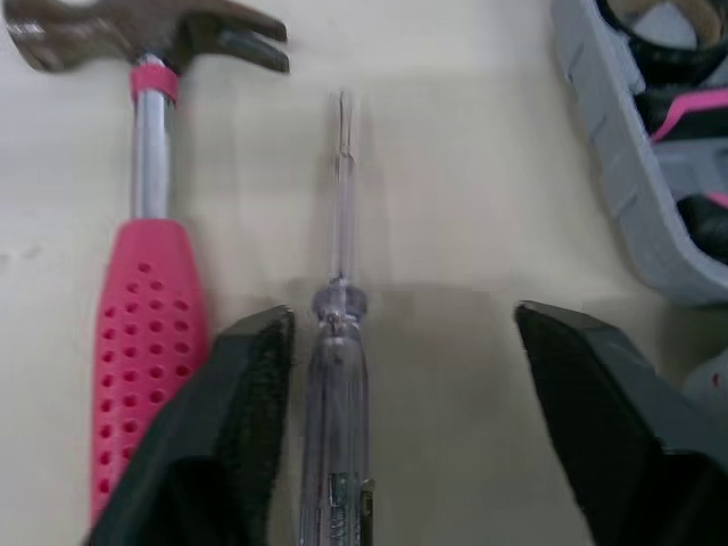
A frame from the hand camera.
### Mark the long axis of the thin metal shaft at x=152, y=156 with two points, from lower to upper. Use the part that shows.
x=151, y=219 and x=153, y=90

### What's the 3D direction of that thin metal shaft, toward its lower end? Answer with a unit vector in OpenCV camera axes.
[0.13, 0.95, -0.30]

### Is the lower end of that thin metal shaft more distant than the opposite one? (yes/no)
no

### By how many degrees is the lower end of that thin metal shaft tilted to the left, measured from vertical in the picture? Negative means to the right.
1

